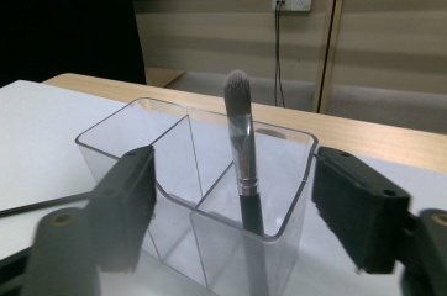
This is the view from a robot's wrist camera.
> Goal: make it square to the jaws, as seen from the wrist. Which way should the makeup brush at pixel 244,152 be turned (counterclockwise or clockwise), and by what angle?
Turn it CW by 8 degrees.
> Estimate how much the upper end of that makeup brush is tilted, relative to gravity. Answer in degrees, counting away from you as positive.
33
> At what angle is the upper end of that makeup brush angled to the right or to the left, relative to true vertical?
Left by 6 degrees.
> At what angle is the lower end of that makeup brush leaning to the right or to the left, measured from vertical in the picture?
Right by 7 degrees.
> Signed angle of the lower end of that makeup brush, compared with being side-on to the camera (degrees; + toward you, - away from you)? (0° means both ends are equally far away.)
-6
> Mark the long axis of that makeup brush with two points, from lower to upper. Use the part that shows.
255,235 and 234,70
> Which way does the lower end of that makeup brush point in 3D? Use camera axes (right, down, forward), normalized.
[0.13, 0.99, 0.07]
